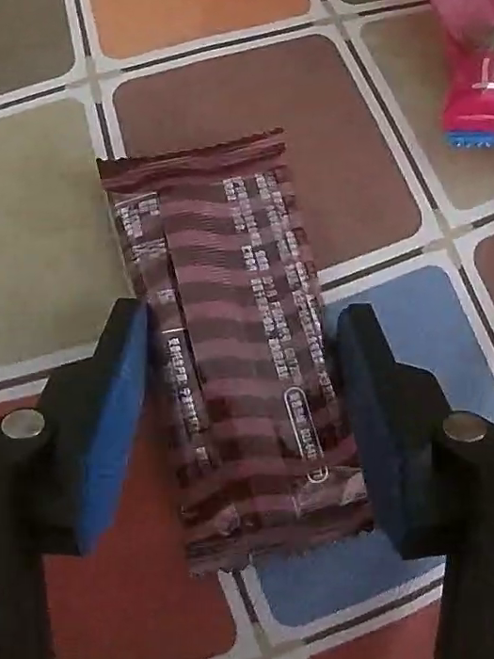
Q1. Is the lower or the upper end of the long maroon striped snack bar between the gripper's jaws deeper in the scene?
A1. upper

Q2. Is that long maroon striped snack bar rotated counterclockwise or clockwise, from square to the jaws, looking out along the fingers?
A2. CCW

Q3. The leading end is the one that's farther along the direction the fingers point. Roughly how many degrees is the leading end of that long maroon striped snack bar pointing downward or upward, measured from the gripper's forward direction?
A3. up by 48°

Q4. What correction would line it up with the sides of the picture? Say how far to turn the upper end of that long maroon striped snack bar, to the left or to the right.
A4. turn it right by 11°

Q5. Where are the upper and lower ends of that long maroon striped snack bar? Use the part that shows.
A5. (202, 141) and (284, 557)

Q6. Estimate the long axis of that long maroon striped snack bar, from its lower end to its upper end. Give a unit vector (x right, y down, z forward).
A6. x=-0.19, y=-0.96, z=0.19

